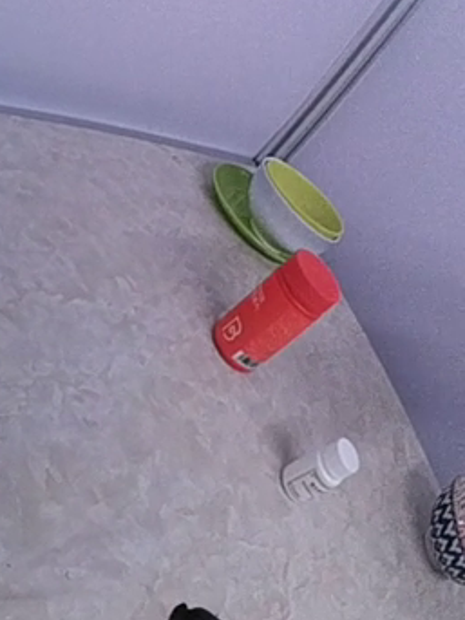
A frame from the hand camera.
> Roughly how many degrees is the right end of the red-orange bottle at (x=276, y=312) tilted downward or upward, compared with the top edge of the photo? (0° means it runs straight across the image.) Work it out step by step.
Ends: right (x=328, y=268); left (x=222, y=356)
Result: Up by 40 deg
